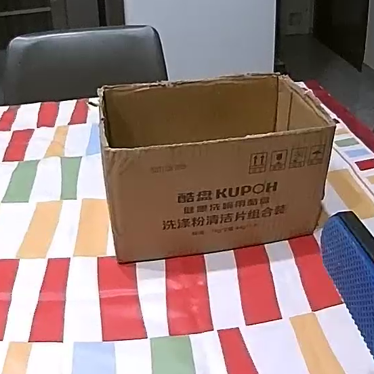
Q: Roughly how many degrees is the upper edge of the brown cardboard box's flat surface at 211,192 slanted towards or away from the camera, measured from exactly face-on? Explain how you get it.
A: Normal (right, down, forward): x=0.17, y=0.61, z=-0.77
Result: Towards by 40°.
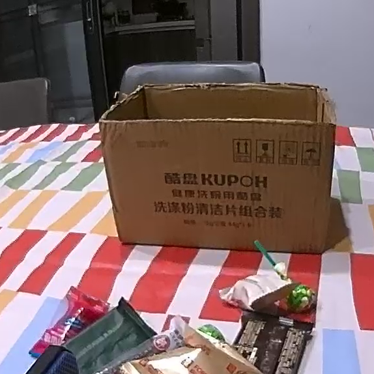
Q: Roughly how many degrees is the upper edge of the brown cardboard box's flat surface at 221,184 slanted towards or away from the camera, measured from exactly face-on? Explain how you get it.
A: Normal (right, down, forward): x=-0.23, y=0.49, z=-0.84
Result: Towards by 29°.
